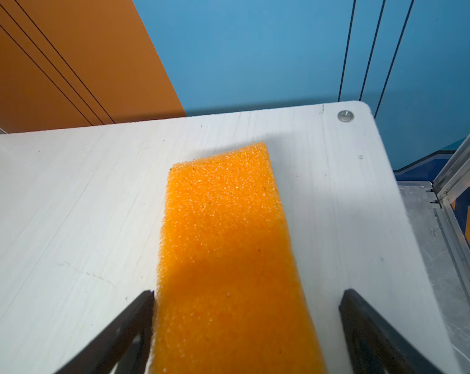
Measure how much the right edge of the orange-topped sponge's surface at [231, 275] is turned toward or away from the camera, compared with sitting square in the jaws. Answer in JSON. {"direction": "toward", "degrees": 5}
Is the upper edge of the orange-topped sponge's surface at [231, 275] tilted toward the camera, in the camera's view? No.
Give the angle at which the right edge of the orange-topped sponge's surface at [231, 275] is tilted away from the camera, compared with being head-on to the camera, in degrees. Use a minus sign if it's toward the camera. -10
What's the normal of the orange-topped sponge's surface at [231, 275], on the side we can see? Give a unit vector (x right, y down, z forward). [-0.14, -0.62, -0.77]
